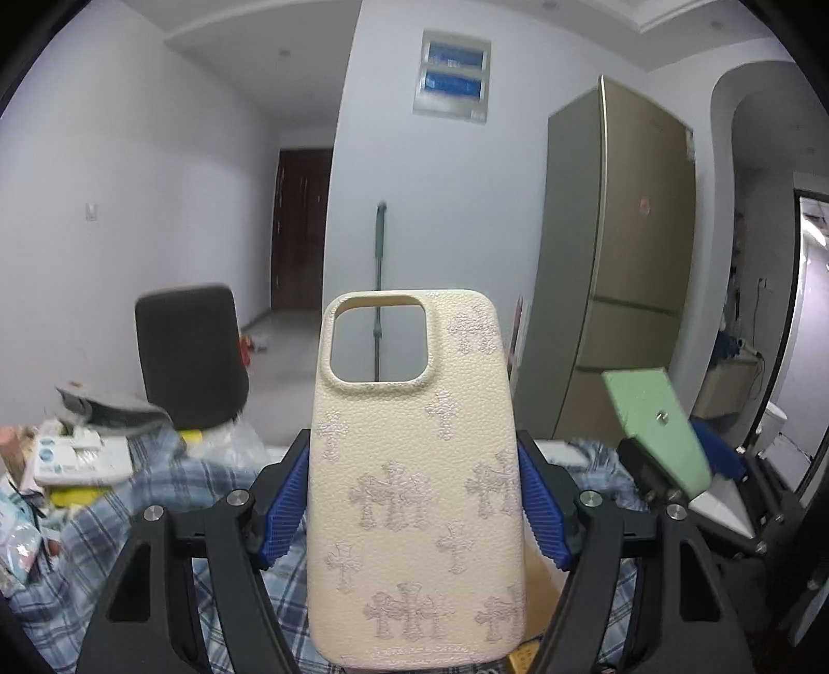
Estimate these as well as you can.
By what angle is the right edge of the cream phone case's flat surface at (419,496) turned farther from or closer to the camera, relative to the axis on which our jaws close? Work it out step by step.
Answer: Normal (right, down, forward): (0.01, -0.60, -0.80)
Line between the fingertips: (1.00, 0.01, 0.01)
Result: 1 degree closer to the camera
